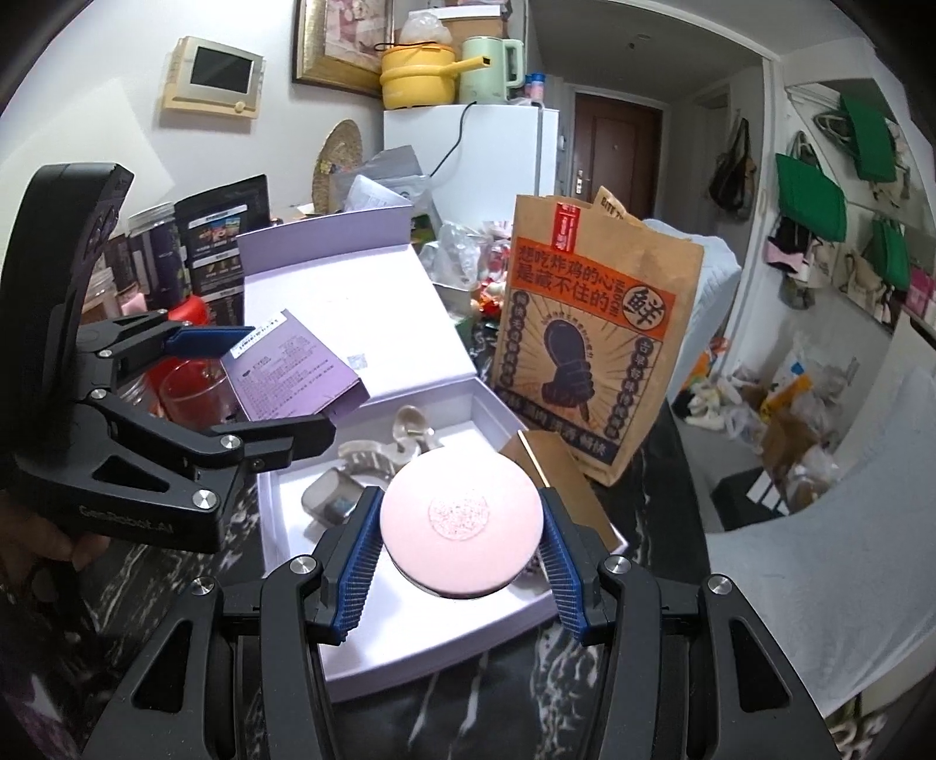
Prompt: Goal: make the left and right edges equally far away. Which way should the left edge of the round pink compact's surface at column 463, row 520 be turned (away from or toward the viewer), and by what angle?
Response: Turn it 1° toward the viewer

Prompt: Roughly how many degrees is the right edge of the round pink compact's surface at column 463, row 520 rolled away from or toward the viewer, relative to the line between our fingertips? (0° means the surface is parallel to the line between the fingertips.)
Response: 2° toward

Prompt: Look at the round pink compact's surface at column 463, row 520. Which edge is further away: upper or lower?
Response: Upper

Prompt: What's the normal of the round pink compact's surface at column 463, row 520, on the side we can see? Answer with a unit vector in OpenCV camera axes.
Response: [-0.01, -0.67, -0.74]

